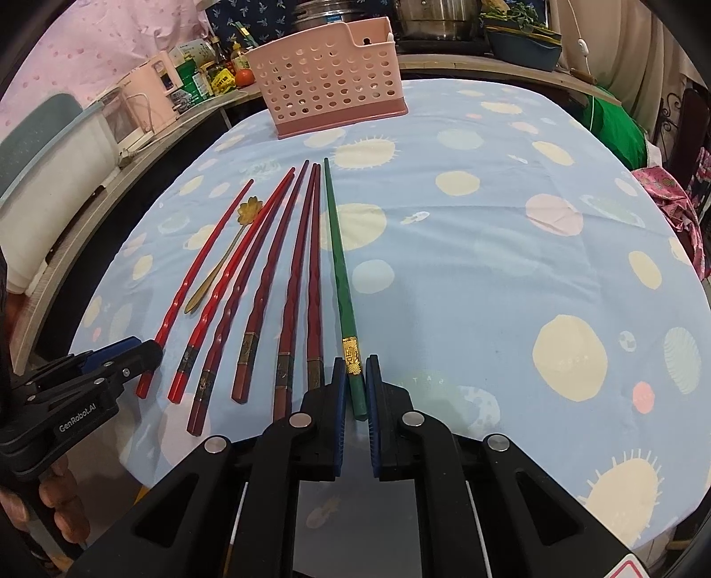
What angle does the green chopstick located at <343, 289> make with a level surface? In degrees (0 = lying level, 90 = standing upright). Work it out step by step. Ends: lower <362, 420>; upper <325, 158>
Axis, upper to lower (right, down, forward): x=0.14, y=0.78, z=-0.61
Up: x=-0.21, y=-0.57, z=-0.79
Result: 1°
